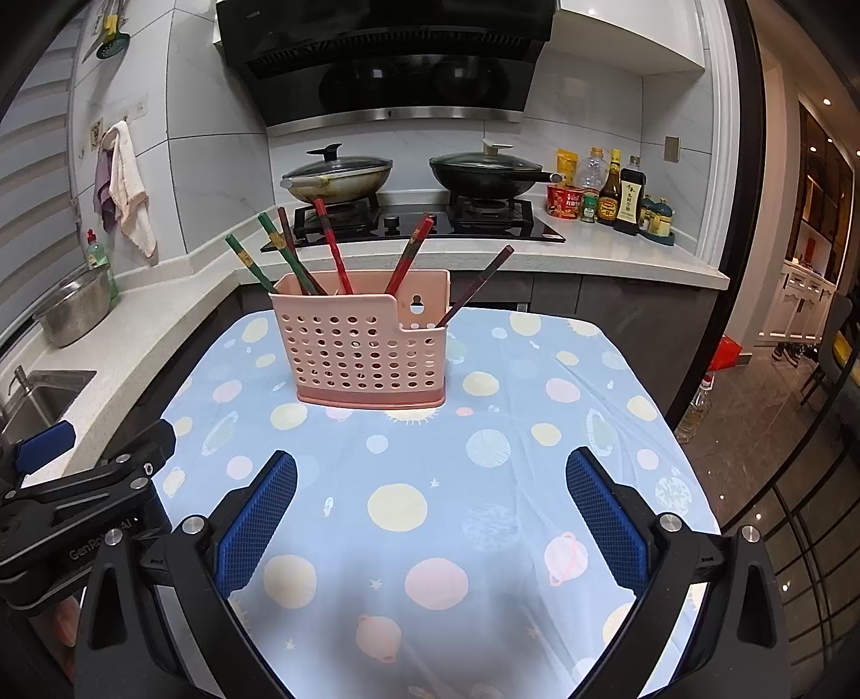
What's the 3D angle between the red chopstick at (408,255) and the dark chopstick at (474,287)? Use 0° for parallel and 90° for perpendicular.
19 degrees.

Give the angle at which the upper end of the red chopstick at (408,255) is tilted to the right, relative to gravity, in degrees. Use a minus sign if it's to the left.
27

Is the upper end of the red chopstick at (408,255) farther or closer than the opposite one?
Closer.

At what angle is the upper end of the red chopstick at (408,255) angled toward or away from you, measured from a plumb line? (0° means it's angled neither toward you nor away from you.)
Toward me by 6 degrees.

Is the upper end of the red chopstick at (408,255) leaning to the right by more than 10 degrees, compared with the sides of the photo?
Yes.

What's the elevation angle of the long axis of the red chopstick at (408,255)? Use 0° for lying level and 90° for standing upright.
62 degrees.

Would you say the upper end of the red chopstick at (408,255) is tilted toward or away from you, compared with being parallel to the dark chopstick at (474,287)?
Away from me.

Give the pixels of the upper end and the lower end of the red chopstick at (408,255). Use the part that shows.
(430,216) and (388,294)

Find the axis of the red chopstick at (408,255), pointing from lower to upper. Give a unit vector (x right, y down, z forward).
[0.46, -0.70, -0.55]

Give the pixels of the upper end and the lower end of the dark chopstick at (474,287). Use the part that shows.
(511,246) and (438,327)

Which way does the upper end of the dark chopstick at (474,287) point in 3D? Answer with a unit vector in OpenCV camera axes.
[0.43, -0.46, -0.78]

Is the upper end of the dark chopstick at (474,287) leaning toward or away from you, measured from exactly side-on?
Toward me.

